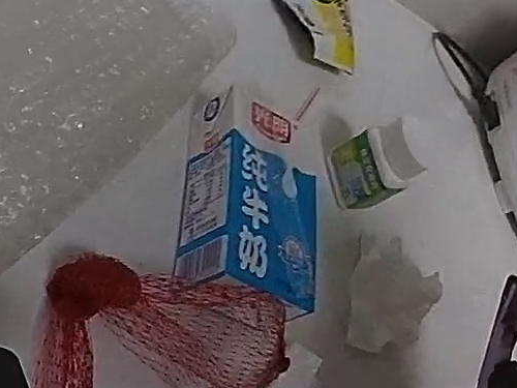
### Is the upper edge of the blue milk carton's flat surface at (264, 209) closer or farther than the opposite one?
Farther.

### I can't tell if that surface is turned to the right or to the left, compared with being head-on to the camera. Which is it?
Right.

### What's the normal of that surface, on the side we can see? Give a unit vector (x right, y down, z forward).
(0.70, -0.38, -0.61)

